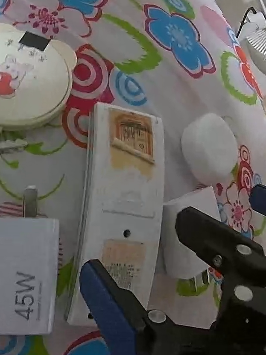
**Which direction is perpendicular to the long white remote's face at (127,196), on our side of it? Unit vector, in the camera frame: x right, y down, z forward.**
x=0.47, y=-0.19, z=-0.86

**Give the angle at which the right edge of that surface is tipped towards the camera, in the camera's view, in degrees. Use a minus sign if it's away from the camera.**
-27

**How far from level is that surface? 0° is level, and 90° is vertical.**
1 deg

